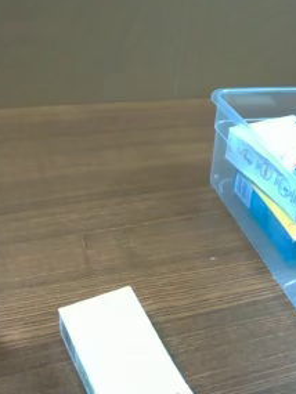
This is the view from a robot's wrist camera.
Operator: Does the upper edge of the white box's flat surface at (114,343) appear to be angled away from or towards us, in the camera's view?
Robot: Away
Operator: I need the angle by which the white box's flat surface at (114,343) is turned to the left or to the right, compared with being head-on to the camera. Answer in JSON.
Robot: {"direction": "right", "degrees": 2}
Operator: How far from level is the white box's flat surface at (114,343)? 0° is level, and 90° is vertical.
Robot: 0°
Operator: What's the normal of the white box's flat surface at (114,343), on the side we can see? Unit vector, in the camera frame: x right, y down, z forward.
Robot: (0.08, -0.81, -0.58)
